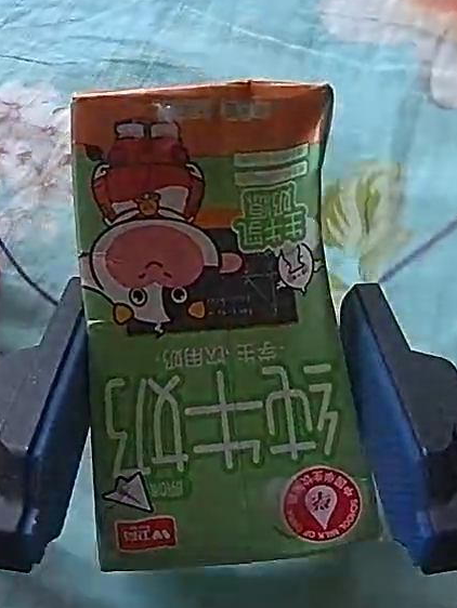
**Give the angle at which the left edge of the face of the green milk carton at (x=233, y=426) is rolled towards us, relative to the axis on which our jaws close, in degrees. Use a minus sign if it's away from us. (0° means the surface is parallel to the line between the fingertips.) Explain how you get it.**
Normal (right, down, forward): [0.05, -0.17, -0.98]
Line between the fingertips: [1.00, 0.00, 0.01]
Result: 2

